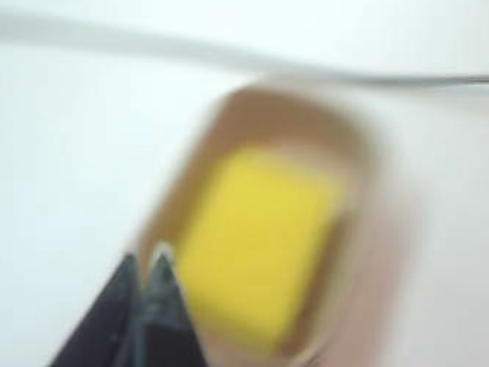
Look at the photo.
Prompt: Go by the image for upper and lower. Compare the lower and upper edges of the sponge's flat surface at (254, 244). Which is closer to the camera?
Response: Lower.

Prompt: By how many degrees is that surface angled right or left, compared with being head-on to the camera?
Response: Right by 2°.

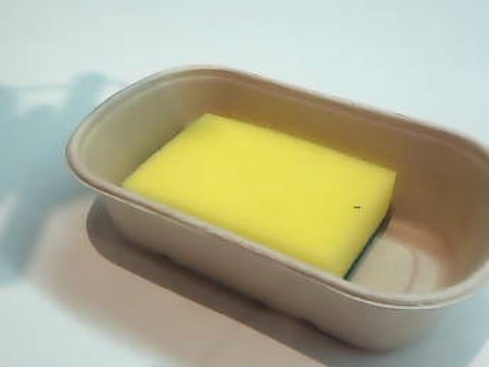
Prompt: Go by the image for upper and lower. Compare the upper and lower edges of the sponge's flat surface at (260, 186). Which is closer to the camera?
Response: Lower.

